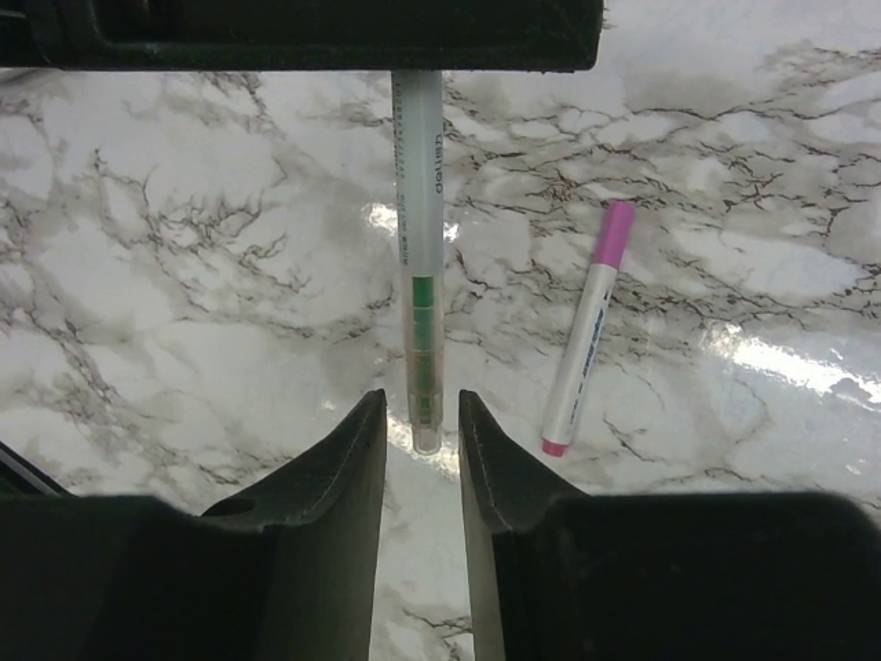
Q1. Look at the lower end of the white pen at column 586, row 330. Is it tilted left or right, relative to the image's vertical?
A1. left

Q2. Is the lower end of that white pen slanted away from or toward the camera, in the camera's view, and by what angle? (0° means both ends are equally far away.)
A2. away by 1 deg

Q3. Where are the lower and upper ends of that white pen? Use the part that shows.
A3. column 549, row 454 and column 623, row 202

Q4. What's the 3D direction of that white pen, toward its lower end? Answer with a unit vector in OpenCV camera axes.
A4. x=-0.26, y=0.96, z=0.09

